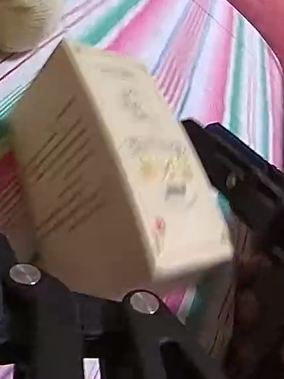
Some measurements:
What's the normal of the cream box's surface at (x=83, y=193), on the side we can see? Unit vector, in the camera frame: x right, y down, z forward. x=-0.64, y=-0.01, z=-0.77
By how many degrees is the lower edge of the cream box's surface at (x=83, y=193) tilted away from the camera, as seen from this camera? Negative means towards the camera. -2
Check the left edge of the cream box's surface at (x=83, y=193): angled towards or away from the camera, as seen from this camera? away
